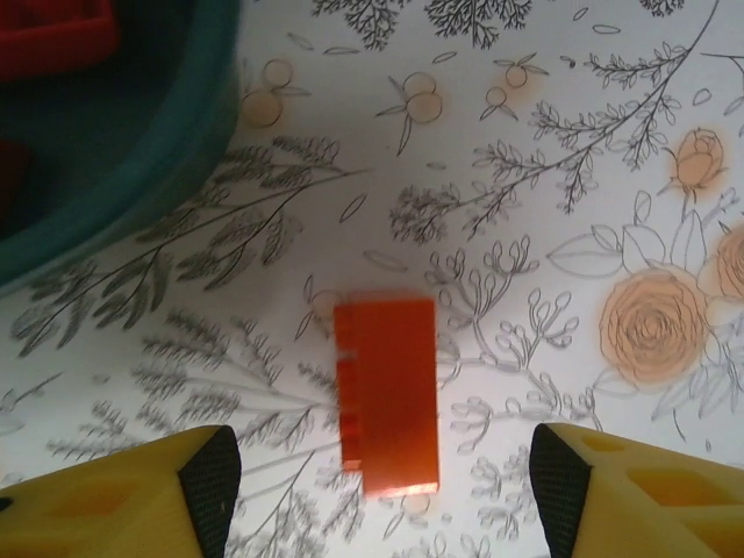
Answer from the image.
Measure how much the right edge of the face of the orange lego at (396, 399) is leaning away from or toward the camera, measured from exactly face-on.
away by 9 degrees
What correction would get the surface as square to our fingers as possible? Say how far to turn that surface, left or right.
turn it left by 7 degrees
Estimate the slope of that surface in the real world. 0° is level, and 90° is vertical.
1 degree
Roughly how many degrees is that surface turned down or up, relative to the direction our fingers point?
up by 22 degrees
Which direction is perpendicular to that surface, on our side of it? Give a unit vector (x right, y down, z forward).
[0.09, 0.07, -0.99]
